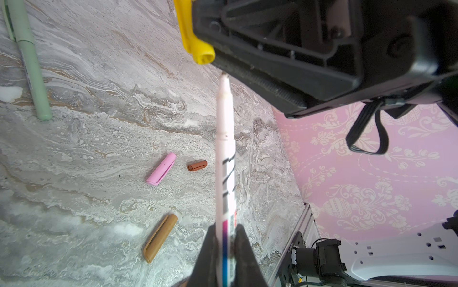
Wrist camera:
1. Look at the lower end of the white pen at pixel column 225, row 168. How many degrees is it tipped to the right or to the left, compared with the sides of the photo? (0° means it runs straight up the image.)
1° to the right
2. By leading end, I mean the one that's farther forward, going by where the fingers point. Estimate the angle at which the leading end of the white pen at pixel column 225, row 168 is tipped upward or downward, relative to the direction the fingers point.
61° upward
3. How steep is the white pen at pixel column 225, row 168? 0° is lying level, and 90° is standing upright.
16°
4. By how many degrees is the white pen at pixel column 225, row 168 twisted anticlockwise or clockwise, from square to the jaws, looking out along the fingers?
1° anticlockwise
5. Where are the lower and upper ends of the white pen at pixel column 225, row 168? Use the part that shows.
column 226, row 286 and column 224, row 71
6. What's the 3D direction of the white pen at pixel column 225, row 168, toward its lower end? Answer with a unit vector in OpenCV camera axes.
x=0.01, y=1.00, z=-0.03
